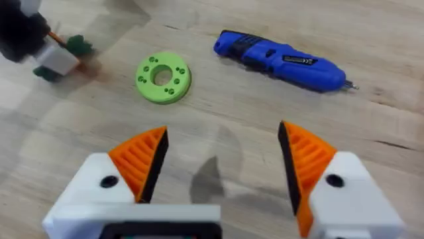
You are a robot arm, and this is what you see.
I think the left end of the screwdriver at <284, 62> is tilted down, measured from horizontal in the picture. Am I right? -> No
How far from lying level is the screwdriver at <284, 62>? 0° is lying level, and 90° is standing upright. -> 0 deg
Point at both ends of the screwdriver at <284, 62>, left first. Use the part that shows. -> <217, 37> and <357, 90>
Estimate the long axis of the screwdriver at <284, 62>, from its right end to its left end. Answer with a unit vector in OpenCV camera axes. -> [-0.90, -0.40, 0.18]
